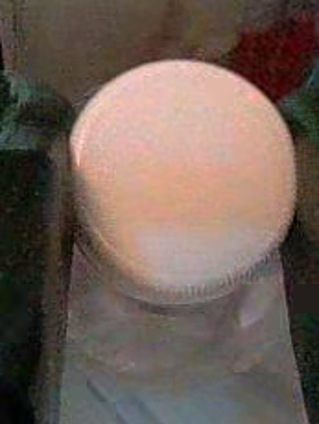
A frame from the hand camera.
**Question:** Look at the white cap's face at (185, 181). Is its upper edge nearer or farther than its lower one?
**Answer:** farther

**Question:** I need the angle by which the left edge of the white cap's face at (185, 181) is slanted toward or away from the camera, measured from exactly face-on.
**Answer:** toward by 3°

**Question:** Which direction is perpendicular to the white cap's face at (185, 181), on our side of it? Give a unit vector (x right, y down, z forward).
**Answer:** (0.01, -0.15, -0.99)

